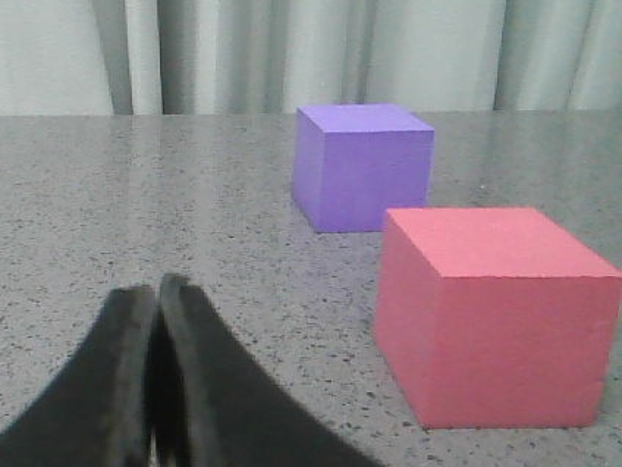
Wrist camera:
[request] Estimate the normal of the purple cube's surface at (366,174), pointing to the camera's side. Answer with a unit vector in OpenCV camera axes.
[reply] [0.24, 0.42, -0.87]
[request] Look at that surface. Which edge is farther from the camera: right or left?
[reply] right
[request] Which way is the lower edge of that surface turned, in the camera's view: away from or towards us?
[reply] away
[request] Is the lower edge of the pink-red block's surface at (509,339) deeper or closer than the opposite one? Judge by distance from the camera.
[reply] deeper
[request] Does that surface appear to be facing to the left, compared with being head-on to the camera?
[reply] no
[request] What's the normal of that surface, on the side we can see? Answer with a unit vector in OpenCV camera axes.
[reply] [0.17, 0.40, -0.90]
